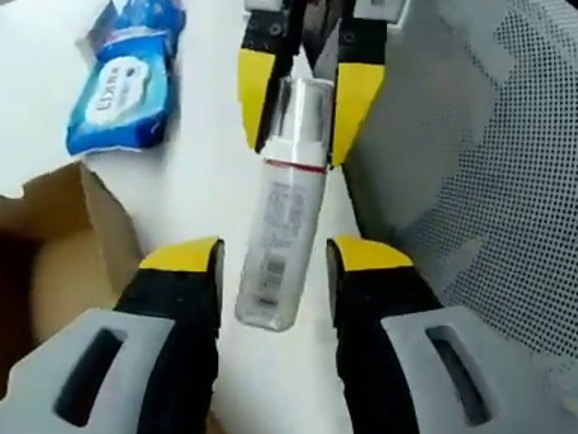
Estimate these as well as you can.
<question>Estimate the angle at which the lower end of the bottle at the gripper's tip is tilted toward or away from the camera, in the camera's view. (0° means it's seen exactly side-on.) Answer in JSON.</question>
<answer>{"direction": "away", "degrees": 4}</answer>
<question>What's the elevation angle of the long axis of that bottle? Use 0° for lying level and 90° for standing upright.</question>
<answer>29 degrees</answer>
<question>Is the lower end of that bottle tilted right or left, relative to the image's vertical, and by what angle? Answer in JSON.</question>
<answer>{"direction": "left", "degrees": 10}</answer>
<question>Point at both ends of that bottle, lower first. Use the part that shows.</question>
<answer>(263, 329) and (309, 77)</answer>
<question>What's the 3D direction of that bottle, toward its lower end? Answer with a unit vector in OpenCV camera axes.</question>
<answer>[-0.17, 0.98, 0.09]</answer>
